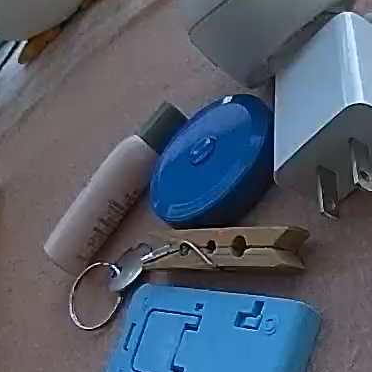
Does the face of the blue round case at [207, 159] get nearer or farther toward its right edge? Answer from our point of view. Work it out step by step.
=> Normal (right, down, forward): x=-0.63, y=-0.51, z=-0.58
Result: nearer
